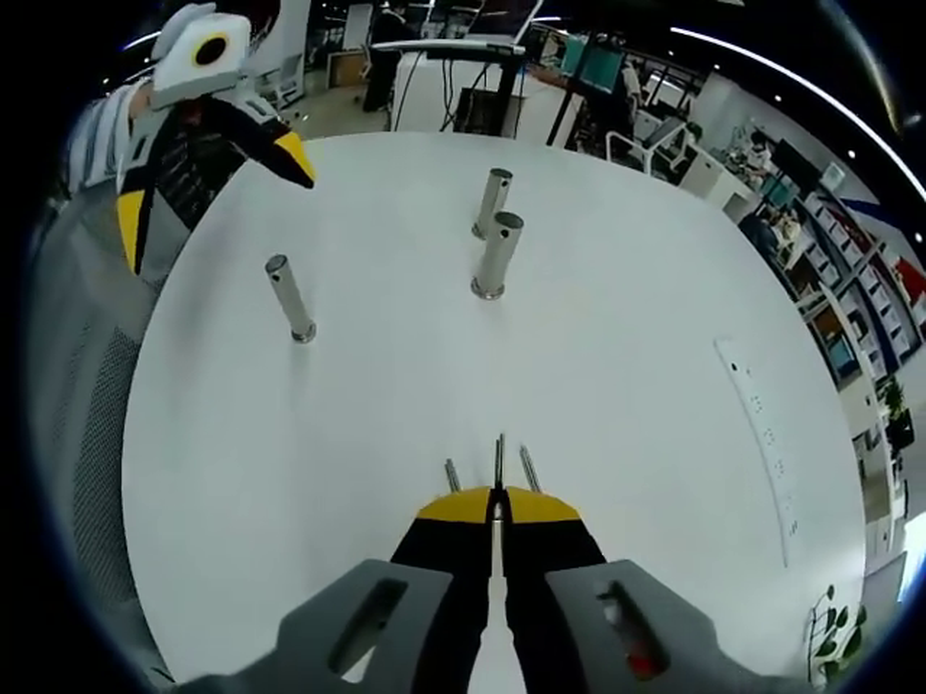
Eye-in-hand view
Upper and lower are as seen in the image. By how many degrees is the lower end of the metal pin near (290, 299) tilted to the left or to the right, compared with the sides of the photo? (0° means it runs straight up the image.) 22 degrees right
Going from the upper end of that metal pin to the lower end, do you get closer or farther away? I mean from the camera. farther away
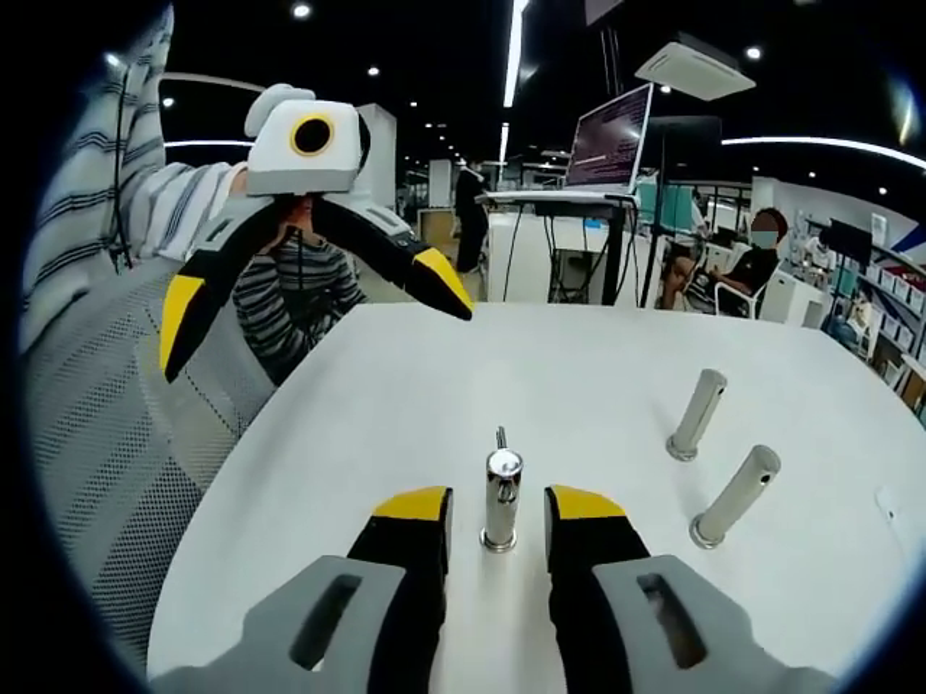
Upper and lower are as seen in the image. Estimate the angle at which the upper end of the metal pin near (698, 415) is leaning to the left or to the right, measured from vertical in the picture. 26 degrees right
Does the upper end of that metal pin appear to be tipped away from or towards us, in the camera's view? towards
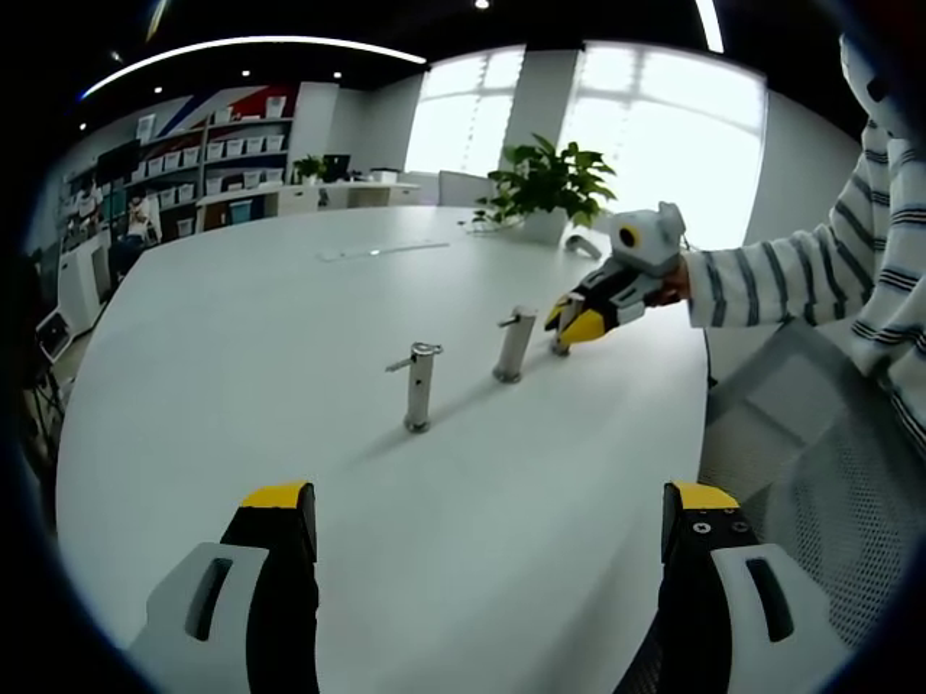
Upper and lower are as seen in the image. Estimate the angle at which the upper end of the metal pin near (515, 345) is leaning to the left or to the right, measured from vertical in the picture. 15 degrees right
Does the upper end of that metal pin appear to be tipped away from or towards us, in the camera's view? towards
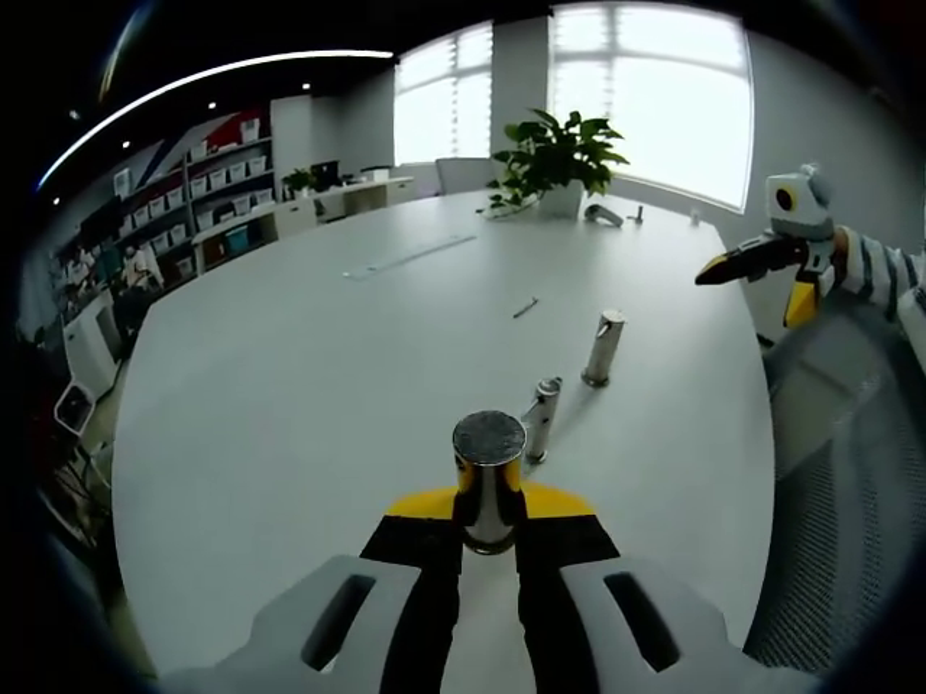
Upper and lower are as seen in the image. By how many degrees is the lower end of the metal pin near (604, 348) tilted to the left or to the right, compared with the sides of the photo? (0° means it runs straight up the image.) 16 degrees left
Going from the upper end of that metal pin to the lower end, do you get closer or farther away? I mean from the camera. farther away
